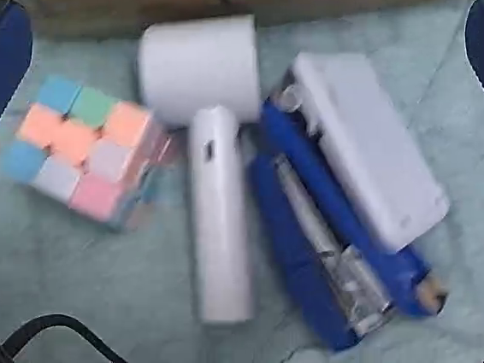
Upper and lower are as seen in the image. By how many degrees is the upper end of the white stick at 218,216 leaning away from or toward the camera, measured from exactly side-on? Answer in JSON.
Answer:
{"direction": "none", "degrees": 0}
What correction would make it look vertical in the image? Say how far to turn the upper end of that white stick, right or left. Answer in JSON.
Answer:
{"turn": "right", "degrees": 4}
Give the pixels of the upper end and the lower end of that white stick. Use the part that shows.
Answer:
212,106 and 226,324
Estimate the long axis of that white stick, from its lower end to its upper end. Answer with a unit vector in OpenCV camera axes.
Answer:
x=-0.07, y=-1.00, z=0.07
